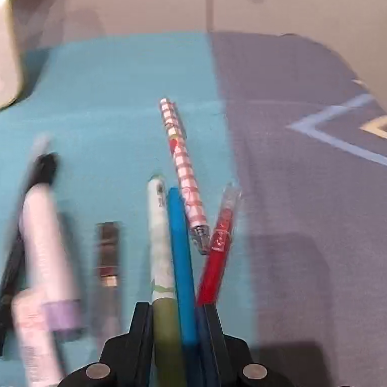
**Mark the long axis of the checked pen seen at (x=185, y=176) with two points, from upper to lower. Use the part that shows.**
(x=164, y=97) and (x=205, y=254)

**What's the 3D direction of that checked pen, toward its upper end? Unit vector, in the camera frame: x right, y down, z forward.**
[-0.18, -0.68, 0.71]

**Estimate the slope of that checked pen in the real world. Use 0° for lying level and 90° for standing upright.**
5 degrees

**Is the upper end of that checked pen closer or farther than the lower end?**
farther

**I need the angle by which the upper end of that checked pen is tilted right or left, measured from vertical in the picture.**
left by 15 degrees

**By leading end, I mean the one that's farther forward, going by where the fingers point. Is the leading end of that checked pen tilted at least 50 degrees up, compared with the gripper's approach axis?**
nope

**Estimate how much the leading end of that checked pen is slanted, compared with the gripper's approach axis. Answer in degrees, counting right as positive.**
-10

